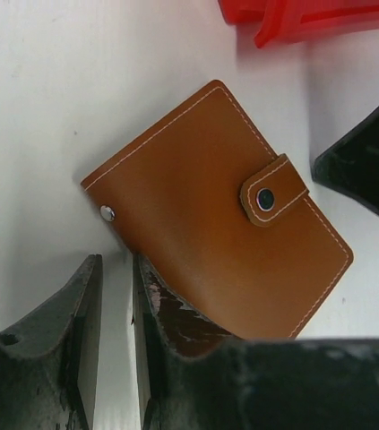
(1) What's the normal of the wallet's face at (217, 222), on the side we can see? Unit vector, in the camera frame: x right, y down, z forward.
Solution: (0.40, -0.10, -0.91)
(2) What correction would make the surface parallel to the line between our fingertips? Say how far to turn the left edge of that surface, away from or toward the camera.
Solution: turn it away from the camera by 14 deg
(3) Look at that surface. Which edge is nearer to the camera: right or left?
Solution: left
